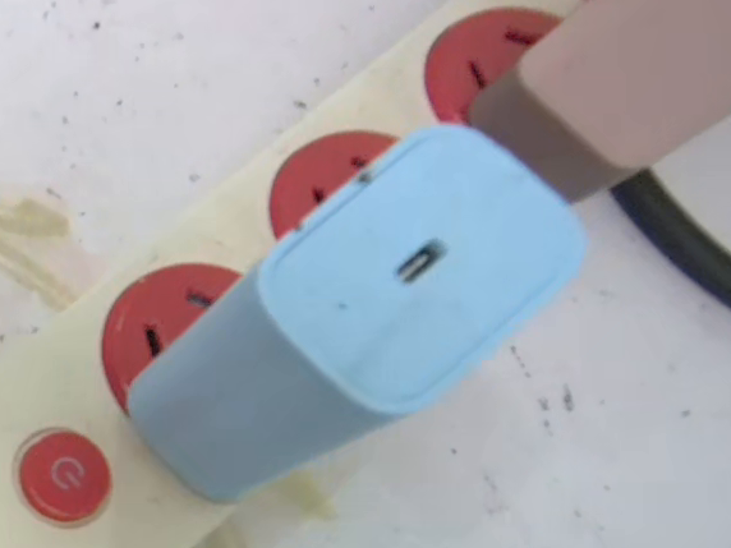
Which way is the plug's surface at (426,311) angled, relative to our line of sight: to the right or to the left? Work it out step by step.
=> Normal (right, down, forward): x=0.52, y=-0.43, z=-0.74
Result: To the right.
